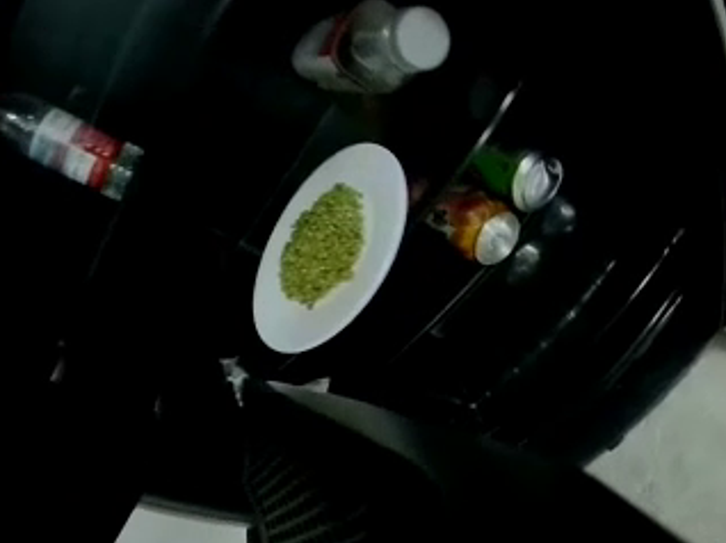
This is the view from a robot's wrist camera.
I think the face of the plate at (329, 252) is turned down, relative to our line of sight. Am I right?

no

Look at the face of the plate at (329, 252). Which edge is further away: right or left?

the left edge

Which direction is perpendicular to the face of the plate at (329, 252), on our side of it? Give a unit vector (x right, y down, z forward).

x=-0.67, y=-0.37, z=-0.65

